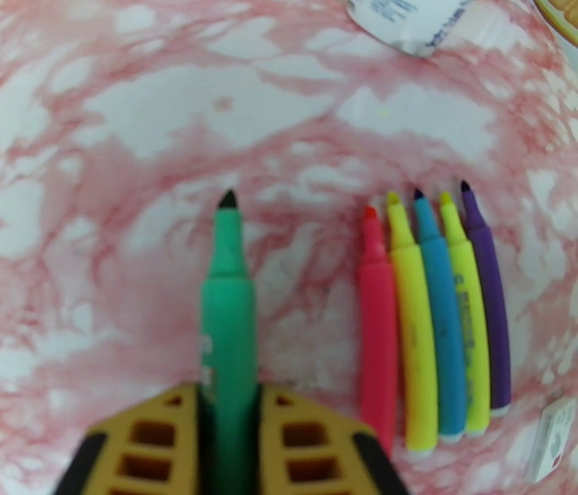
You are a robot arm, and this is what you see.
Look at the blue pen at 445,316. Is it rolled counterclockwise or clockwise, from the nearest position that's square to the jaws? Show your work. Ends: upper 417,189; lower 453,442
Axis, lower to upper (right, down, forward): x=-0.17, y=-0.96, z=0.22
Fingers: x=-0.14, y=-0.49, z=0.86
Result: Counterclockwise.
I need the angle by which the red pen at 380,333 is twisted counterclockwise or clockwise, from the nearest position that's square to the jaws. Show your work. Ends: upper 369,205; lower 375,458
Axis, lower to upper (right, down, forward): x=-0.05, y=-0.98, z=0.21
Fingers: x=-0.14, y=-0.49, z=0.86
Result: Counterclockwise by 1 deg.
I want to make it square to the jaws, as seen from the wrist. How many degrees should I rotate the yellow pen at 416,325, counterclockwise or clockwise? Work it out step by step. Ends: upper 391,192; lower 421,456
Axis, lower to upper (right, down, forward): x=-0.15, y=-0.97, z=0.20
Fingers: x=-0.14, y=-0.49, z=0.86
Result: Turn it clockwise by 8 deg.
